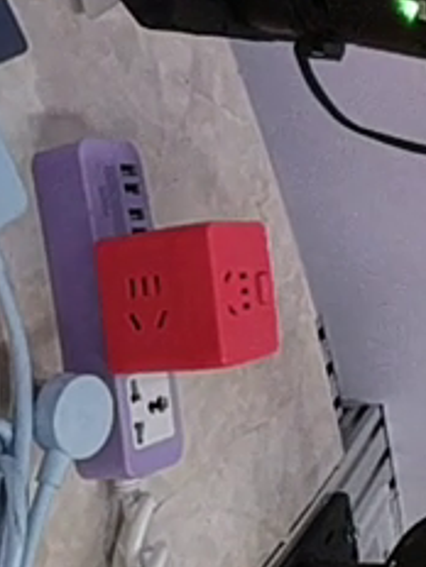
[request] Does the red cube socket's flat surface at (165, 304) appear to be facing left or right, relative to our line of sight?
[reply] left
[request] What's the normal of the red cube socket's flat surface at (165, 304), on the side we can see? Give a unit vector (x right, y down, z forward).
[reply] [-0.49, 0.06, -0.87]
